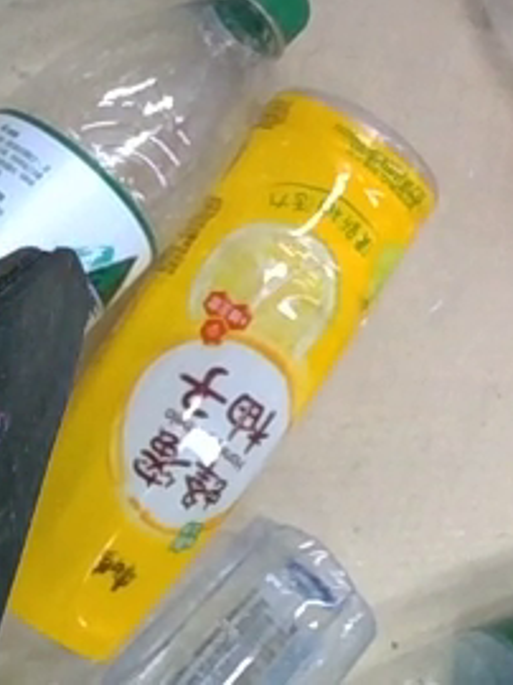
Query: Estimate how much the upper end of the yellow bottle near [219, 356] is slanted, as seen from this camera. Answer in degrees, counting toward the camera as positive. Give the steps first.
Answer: Ends: upper [377, 121]; lower [37, 628]
Axis, lower to upper (right, down, forward): [0.54, -0.83, 0.12]
Result: -6
